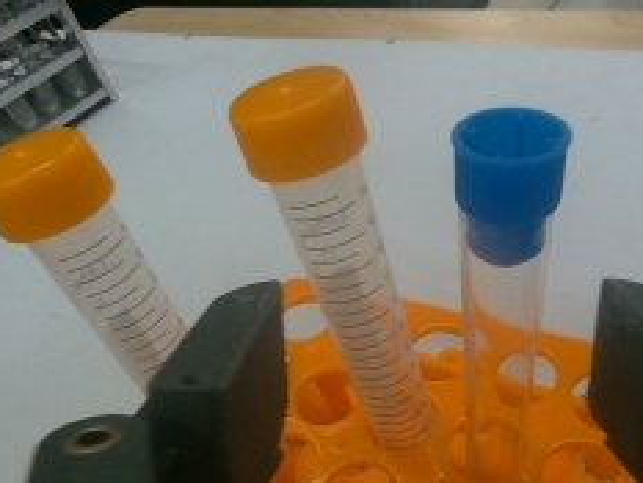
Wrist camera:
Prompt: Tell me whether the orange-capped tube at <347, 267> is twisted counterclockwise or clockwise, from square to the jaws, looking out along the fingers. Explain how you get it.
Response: Ends: lower <410, 445>; upper <279, 74>
Axis, upper to lower (right, down, forward): [0.29, 0.80, 0.53]
Fingers: [0.12, -0.17, 0.98]
Result: Counterclockwise.

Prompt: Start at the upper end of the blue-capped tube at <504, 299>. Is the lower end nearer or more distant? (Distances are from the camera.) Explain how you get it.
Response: Ends: lower <496, 482>; upper <510, 109>
Axis, upper to lower (right, down, forward): [0.19, 0.77, 0.61]
Result: More distant.

